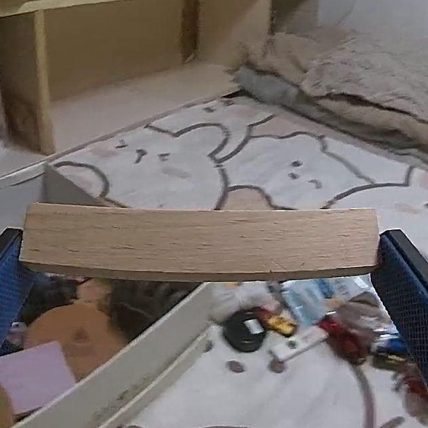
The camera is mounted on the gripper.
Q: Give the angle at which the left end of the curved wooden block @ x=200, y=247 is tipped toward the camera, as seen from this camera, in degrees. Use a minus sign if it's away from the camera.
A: 3
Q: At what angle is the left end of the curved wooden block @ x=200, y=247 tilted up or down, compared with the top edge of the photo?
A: 0°
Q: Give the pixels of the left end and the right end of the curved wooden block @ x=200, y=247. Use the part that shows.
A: x=22, y=239 and x=378, y=237
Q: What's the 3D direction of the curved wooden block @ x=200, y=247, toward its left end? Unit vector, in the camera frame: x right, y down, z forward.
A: [-1.00, 0.01, -0.07]
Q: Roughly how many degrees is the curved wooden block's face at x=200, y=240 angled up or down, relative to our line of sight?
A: up by 14°
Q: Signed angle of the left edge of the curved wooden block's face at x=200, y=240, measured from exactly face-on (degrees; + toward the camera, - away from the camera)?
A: 2
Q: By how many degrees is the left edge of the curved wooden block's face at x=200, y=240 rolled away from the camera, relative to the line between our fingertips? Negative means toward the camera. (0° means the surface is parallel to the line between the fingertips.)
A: -3
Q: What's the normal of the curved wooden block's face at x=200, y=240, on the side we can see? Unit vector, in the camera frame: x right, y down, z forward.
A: [0.07, -0.31, -0.95]
